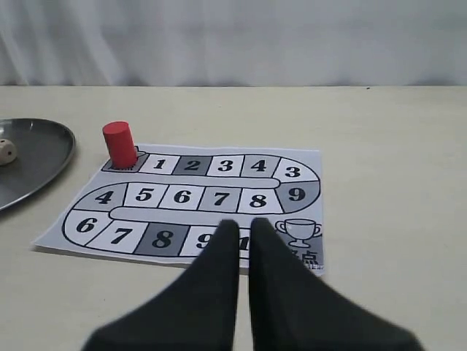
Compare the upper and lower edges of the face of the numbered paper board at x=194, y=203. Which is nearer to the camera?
Lower

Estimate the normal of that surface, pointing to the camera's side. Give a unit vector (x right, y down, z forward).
[-0.06, -0.80, -0.59]

